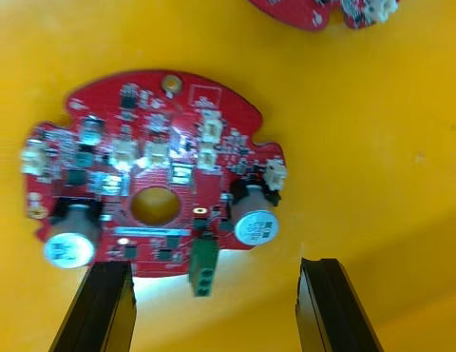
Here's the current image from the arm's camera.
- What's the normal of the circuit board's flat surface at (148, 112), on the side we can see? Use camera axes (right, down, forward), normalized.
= x=0.17, y=0.58, z=-0.79
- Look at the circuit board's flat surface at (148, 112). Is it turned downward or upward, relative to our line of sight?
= down
